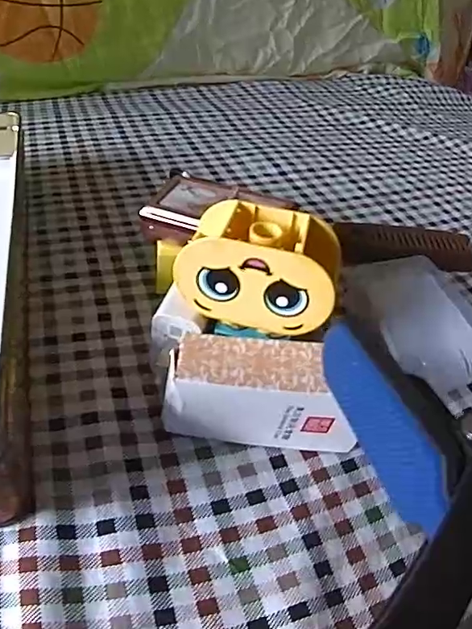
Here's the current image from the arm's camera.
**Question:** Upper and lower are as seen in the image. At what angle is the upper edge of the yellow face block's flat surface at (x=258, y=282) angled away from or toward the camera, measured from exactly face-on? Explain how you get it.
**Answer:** Normal (right, down, forward): x=-0.24, y=0.60, z=-0.76
Result: 34 degrees toward the camera

